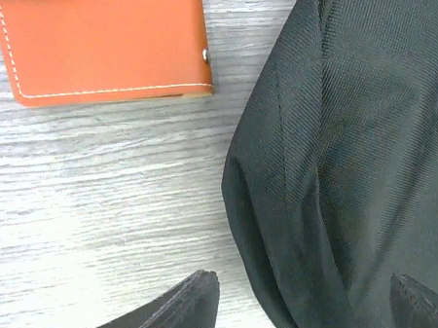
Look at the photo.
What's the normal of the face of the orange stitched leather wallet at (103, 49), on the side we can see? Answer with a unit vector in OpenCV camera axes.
(0.00, -0.01, -1.00)

